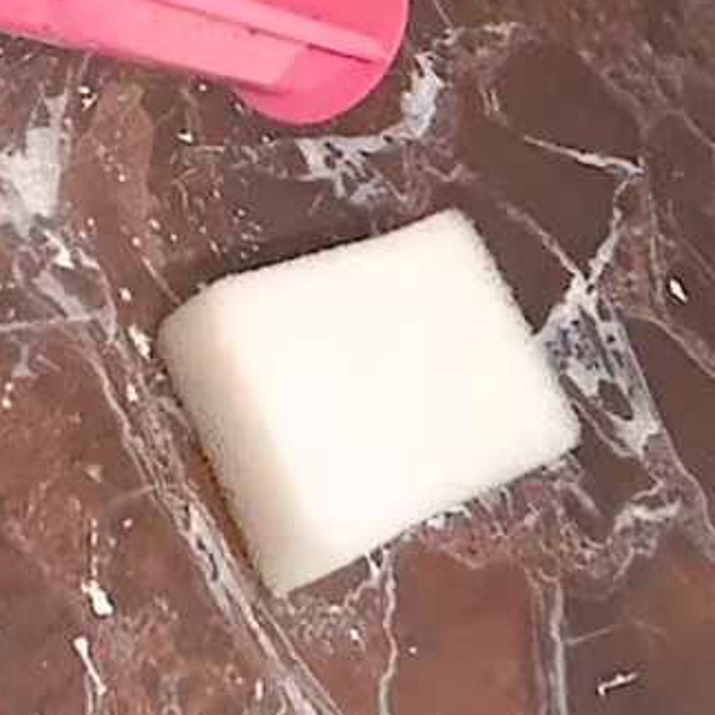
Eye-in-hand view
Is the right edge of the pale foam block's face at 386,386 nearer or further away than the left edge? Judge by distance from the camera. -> further away
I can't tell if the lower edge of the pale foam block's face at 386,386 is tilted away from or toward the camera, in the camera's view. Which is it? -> toward
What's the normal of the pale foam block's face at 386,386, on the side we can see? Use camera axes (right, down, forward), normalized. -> x=0.62, y=-0.40, z=-0.68
